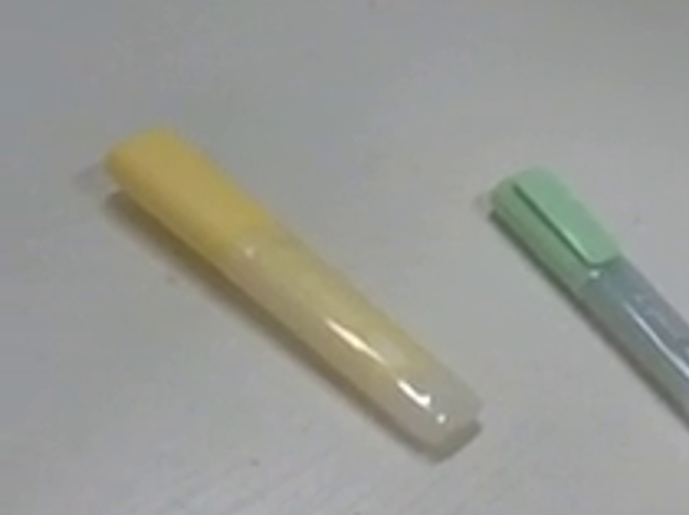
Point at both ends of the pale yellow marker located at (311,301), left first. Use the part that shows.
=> (127,140) and (467,438)
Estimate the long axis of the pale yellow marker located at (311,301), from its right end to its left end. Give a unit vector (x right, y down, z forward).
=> [-0.67, -0.64, 0.37]
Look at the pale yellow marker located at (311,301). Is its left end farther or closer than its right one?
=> Farther.
